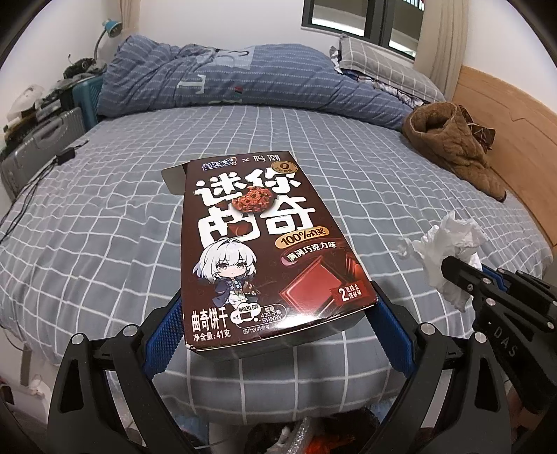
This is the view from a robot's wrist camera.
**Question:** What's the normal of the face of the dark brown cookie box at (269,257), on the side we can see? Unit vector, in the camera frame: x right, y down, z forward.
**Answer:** x=0.04, y=-0.68, z=-0.74

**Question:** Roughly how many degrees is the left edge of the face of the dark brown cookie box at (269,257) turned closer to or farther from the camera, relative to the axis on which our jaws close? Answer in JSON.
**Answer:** {"direction": "closer", "degrees": 2}

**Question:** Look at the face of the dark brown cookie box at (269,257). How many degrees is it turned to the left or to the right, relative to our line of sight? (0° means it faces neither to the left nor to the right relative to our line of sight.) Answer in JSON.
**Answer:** {"direction": "right", "degrees": 1}

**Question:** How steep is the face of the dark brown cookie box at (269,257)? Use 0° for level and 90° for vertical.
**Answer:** 6°

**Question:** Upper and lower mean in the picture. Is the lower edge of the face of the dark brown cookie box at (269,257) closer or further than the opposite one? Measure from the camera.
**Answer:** closer

